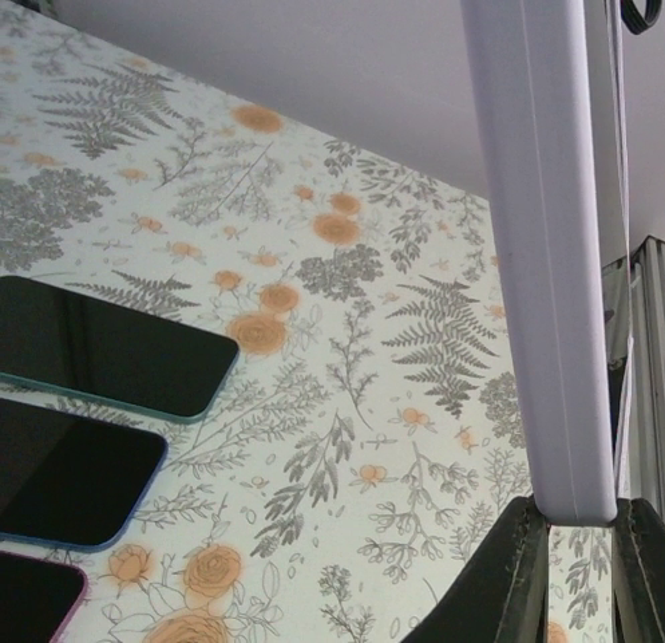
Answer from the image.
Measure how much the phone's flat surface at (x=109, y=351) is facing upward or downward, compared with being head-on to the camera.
upward by 38°

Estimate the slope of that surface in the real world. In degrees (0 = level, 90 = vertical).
2°

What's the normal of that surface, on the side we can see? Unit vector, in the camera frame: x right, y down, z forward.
x=0.18, y=-0.64, z=-0.75

